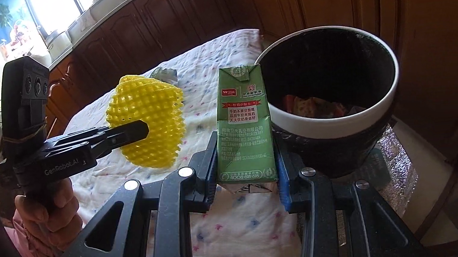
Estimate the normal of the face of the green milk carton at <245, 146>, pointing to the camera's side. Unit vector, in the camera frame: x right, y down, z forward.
(-0.18, -0.48, -0.86)
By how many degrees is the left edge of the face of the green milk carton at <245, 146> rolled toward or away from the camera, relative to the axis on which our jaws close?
away by 7 degrees
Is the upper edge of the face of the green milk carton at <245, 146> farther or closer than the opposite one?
farther
